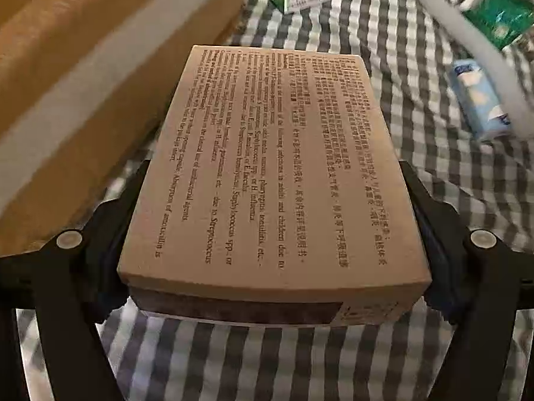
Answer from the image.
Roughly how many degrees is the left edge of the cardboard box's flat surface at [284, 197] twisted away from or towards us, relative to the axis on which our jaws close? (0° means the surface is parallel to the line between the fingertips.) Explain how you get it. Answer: Normal (right, down, forward): [0.01, -0.59, -0.81]
Line between the fingertips: [1.00, 0.01, -0.01]
Result: Towards by 1°.
